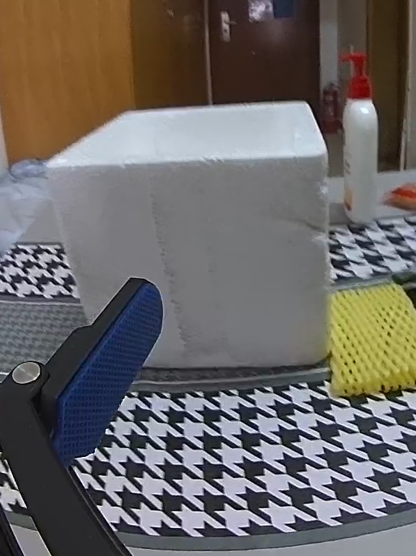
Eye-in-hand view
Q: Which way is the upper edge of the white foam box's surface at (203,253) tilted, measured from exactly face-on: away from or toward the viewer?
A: Toward.
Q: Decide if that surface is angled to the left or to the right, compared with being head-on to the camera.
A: Left.
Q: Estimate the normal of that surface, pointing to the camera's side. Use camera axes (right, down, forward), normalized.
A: (-0.12, 0.54, -0.83)
